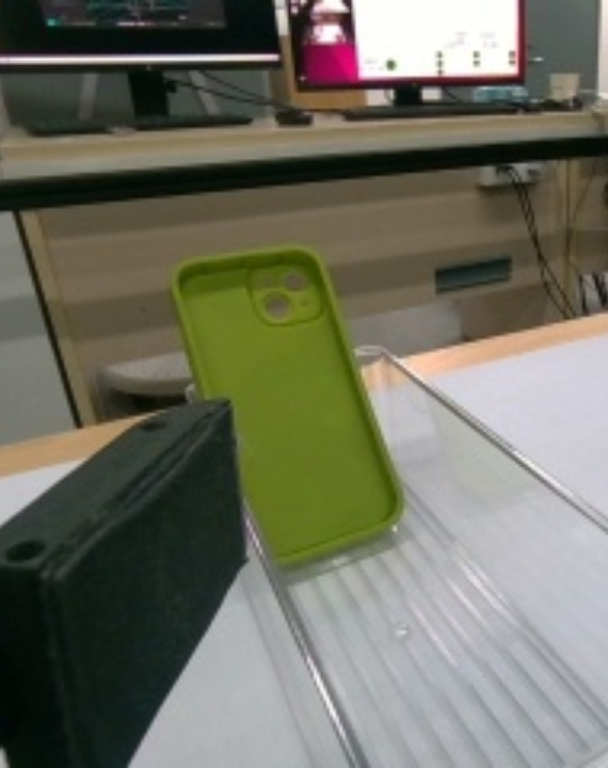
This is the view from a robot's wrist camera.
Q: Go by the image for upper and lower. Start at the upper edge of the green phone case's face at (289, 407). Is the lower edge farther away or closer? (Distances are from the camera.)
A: closer
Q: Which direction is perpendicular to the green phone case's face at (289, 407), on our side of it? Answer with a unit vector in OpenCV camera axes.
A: x=0.11, y=-0.34, z=-0.94
